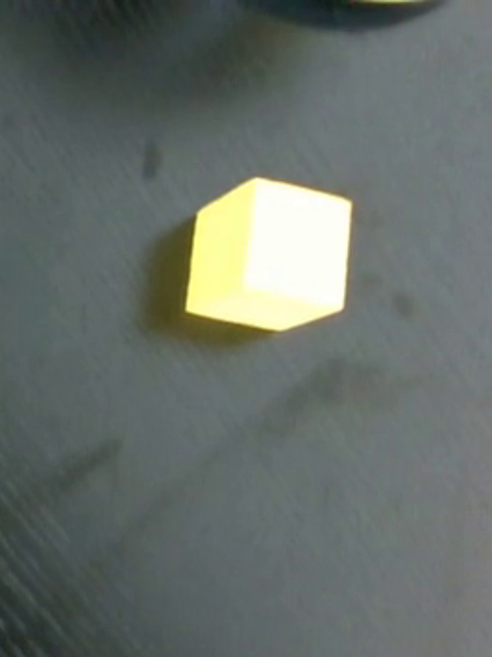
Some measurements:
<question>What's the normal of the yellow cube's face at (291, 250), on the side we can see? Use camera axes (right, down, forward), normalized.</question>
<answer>(0.53, -0.19, -0.82)</answer>
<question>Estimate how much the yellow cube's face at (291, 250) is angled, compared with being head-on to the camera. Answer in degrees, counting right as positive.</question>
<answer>35</answer>
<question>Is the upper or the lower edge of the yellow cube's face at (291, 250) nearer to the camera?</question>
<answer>lower</answer>
